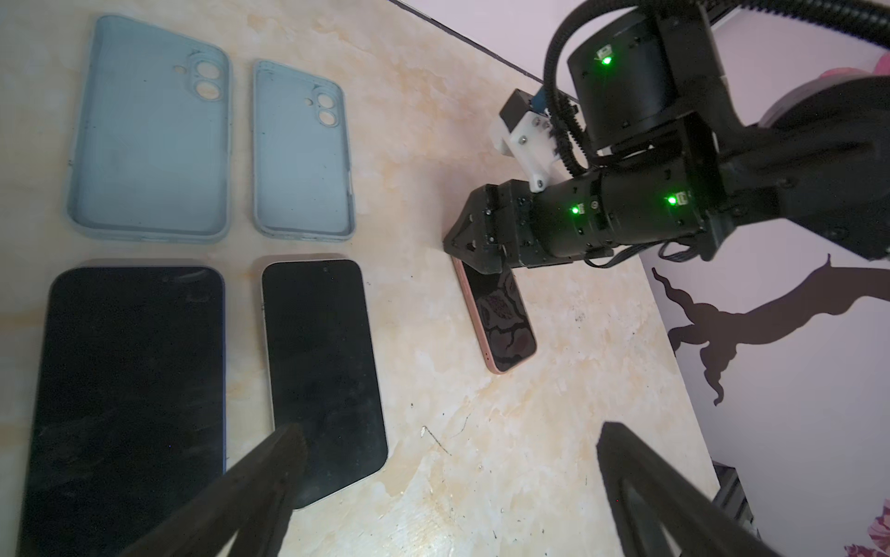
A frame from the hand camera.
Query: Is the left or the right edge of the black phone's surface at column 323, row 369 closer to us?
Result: The left edge.
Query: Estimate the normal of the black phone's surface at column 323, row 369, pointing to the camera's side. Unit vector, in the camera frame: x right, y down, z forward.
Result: x=0.54, y=-0.27, z=-0.80
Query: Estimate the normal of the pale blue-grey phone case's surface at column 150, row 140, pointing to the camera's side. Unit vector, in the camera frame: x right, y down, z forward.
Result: x=0.55, y=-0.29, z=-0.78
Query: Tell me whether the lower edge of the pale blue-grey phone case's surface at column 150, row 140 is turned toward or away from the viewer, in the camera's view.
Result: Toward the viewer.
